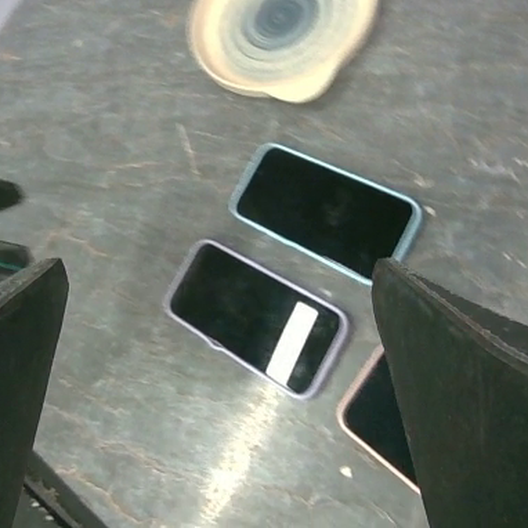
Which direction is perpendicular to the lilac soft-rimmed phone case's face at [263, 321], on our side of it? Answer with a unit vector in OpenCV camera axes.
[-0.33, -0.20, -0.92]
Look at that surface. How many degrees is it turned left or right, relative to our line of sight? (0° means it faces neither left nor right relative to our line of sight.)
19 degrees left
